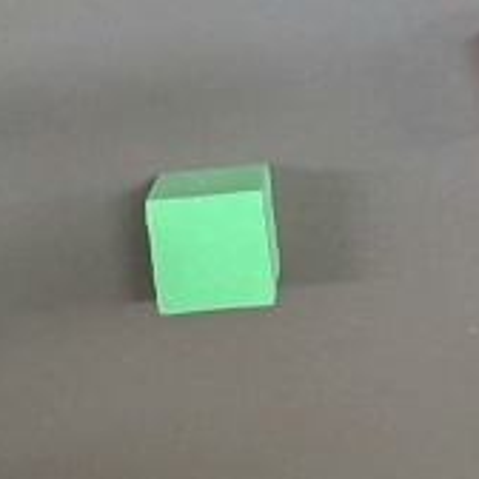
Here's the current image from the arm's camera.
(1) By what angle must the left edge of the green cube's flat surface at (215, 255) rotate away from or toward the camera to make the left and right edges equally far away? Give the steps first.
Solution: Normal (right, down, forward): [-0.03, 0.28, -0.96]
Result: turn it 3° toward the camera
